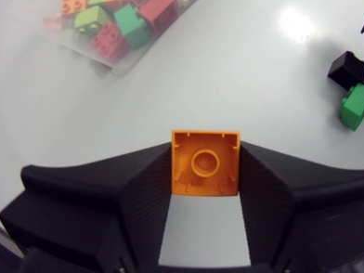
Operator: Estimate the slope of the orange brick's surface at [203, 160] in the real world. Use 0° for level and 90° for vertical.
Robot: 5 degrees
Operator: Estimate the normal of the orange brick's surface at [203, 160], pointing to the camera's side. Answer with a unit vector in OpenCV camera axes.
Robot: (-0.16, 0.06, -0.98)
